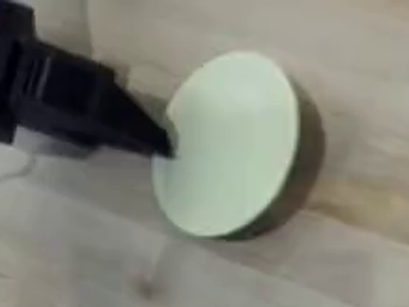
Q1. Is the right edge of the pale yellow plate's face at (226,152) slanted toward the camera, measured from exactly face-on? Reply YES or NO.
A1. YES

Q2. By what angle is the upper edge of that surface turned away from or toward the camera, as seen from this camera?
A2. away from the camera by 21°

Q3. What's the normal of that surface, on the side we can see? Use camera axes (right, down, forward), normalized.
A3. [-0.53, -0.31, -0.79]

